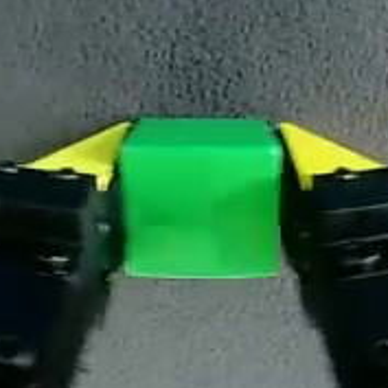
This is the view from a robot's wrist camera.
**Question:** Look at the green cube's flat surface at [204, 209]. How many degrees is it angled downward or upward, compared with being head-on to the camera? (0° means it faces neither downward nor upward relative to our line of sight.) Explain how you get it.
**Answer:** Normal (right, down, forward): [-0.02, 0.41, -0.91]
Result: downward by 26 degrees

